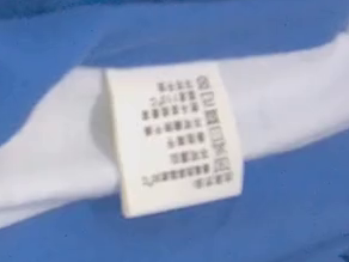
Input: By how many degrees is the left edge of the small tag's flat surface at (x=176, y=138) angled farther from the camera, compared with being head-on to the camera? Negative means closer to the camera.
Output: -44
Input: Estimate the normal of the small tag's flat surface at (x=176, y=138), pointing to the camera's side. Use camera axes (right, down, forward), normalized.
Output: [0.69, -0.10, -0.72]
